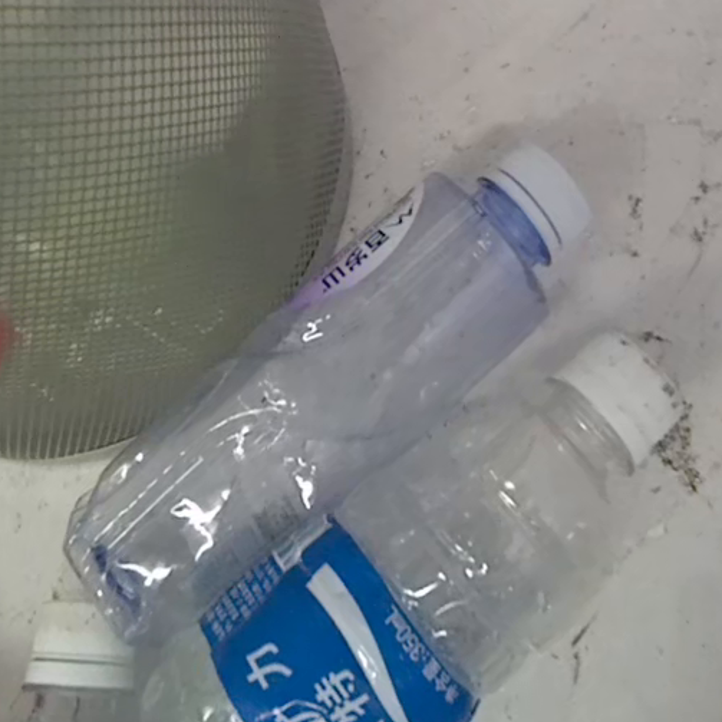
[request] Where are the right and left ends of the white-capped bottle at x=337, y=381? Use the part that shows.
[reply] x=566, y=171 and x=97, y=602
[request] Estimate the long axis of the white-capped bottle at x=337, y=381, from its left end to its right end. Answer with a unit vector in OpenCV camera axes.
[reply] x=0.76, y=-0.65, z=0.02
